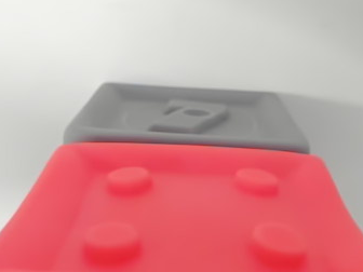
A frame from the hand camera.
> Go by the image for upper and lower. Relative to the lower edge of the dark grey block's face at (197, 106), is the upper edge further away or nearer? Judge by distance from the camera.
further away
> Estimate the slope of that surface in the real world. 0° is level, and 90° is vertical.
88 degrees
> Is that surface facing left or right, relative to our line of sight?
right
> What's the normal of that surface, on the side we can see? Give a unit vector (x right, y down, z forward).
[0.07, -0.95, -0.30]
